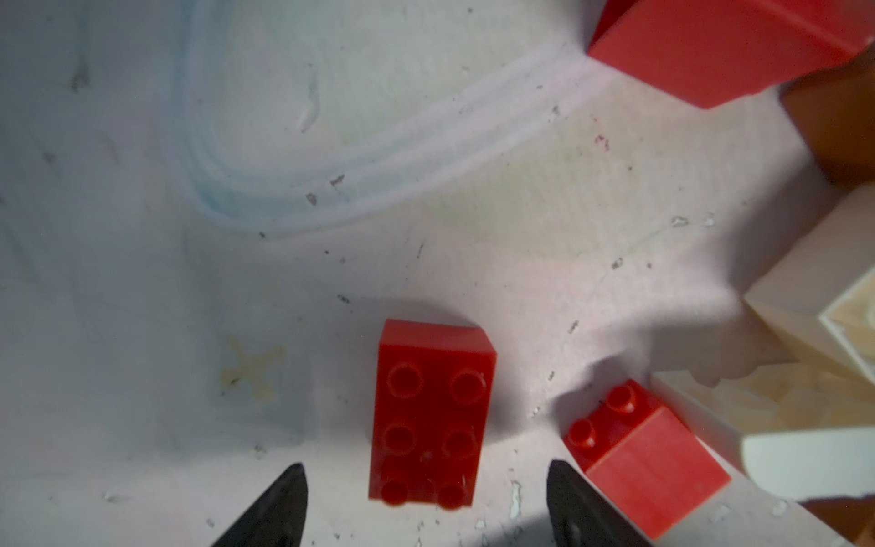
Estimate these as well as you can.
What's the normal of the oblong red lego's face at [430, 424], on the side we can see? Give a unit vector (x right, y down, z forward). [0.07, 0.16, -0.99]
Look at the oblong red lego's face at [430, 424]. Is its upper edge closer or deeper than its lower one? Closer
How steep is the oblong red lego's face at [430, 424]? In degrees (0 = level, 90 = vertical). 1 deg
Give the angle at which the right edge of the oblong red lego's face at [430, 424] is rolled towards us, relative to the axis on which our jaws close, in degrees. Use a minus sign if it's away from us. -1
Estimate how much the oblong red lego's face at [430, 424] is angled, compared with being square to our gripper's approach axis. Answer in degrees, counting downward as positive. -13
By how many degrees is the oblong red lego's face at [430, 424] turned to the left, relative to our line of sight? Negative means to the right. -3
